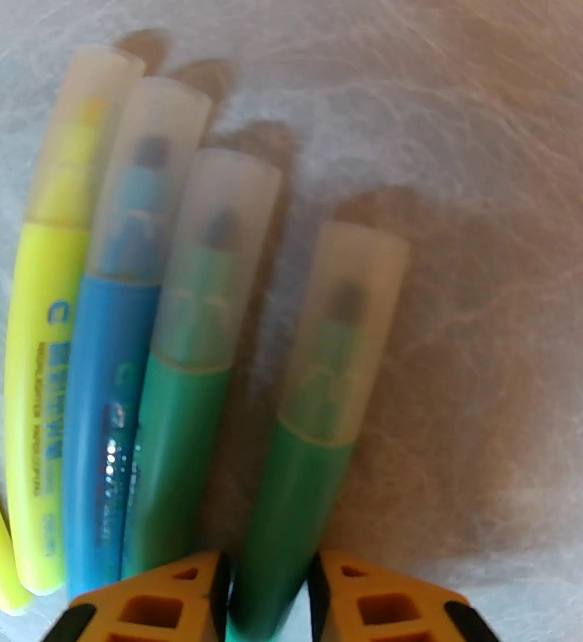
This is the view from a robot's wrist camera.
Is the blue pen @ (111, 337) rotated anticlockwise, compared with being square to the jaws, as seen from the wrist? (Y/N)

N

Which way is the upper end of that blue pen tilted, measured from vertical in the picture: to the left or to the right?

Right

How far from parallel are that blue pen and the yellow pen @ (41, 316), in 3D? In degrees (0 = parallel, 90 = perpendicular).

3 degrees

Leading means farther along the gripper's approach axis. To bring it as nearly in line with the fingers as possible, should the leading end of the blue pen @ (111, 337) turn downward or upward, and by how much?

Turn it 70 degrees down

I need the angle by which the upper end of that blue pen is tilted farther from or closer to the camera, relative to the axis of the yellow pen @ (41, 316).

3 degrees farther

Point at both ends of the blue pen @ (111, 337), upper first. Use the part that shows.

(175, 80) and (90, 599)

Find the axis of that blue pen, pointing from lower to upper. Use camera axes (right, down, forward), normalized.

x=0.22, y=-0.97, z=-0.06

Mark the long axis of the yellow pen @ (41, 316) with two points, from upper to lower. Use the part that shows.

(110, 48) and (42, 594)

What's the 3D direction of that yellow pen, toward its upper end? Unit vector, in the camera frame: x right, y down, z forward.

x=0.23, y=-0.97, z=-0.10

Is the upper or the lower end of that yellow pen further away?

Lower

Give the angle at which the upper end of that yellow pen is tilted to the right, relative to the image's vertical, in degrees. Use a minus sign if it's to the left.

7

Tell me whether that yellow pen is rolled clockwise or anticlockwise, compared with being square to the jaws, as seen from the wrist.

Clockwise

